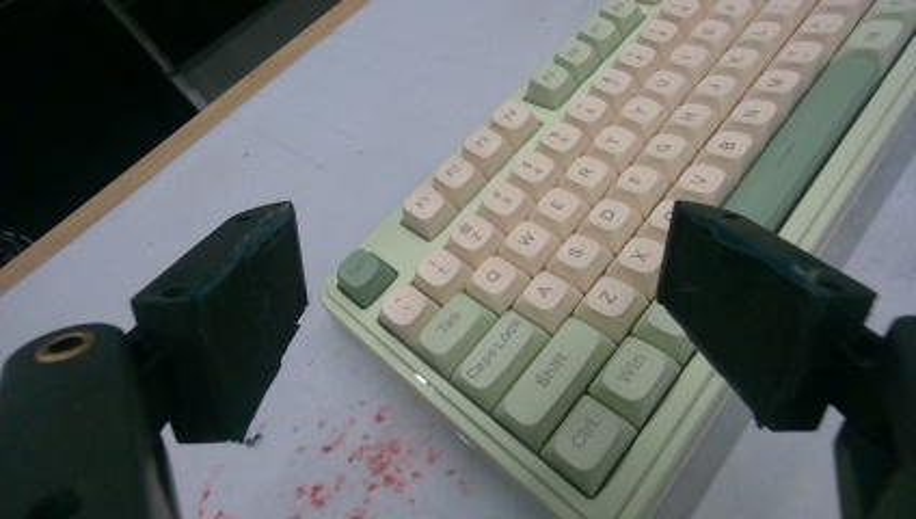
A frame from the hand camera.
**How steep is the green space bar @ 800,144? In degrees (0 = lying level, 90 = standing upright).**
0 degrees.

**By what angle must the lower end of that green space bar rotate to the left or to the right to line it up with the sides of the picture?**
Turn it 36 degrees to the right.

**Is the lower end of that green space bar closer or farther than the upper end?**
Closer.

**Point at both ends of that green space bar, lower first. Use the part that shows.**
747,217 and 865,57

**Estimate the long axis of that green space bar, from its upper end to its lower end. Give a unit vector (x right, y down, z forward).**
[-0.66, 0.70, -0.26]

